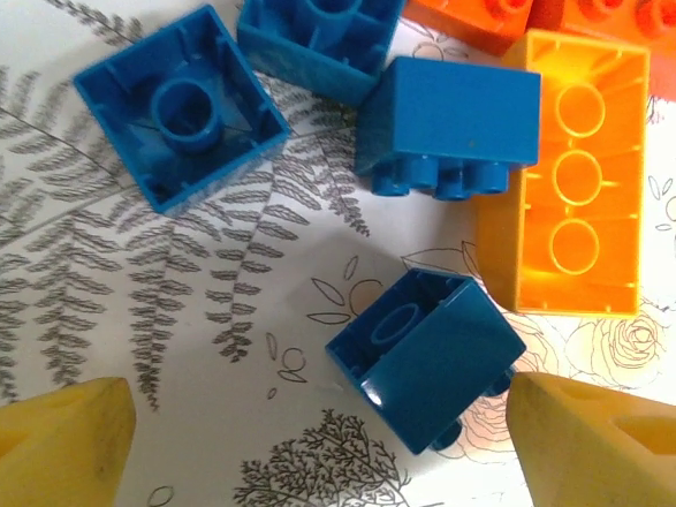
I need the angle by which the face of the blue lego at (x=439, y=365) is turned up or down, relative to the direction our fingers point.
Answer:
26 degrees up
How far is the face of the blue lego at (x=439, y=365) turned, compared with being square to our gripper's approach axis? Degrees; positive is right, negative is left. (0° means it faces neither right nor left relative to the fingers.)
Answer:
10
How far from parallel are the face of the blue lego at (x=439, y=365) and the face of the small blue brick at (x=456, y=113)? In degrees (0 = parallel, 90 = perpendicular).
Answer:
1 degree
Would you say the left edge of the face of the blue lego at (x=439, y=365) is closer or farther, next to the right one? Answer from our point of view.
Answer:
closer
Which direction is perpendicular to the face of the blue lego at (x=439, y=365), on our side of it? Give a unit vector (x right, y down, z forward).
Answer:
(0.21, 0.04, -0.98)
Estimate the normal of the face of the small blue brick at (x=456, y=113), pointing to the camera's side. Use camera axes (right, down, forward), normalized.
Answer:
(0.20, 0.04, -0.98)
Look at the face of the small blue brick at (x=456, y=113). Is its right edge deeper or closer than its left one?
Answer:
deeper
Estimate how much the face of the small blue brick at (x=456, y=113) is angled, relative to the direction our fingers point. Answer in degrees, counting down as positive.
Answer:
-26
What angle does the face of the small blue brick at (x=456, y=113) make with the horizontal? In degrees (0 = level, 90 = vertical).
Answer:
1 degree
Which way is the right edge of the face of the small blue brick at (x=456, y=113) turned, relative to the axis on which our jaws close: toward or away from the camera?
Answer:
away
